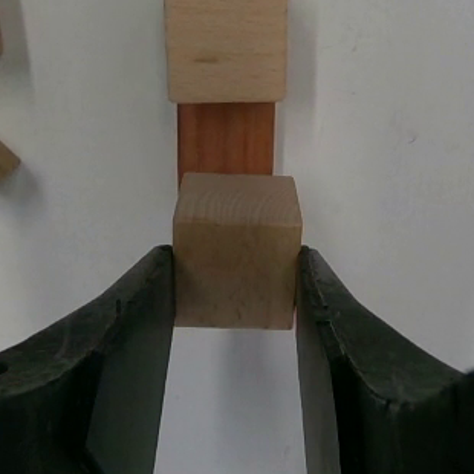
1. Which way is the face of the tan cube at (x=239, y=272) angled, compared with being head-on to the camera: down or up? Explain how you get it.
Normal (right, down, forward): x=-0.04, y=0.43, z=-0.90
Result: Down
